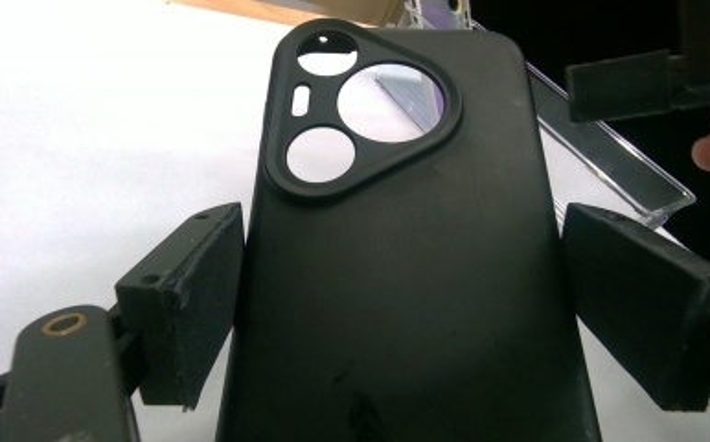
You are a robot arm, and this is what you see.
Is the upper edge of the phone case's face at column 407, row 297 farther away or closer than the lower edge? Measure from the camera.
Farther away
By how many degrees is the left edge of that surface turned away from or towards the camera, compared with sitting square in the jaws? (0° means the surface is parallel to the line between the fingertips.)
Away by 1 degree
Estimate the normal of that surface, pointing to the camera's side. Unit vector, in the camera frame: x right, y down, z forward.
x=-0.03, y=-0.38, z=-0.92
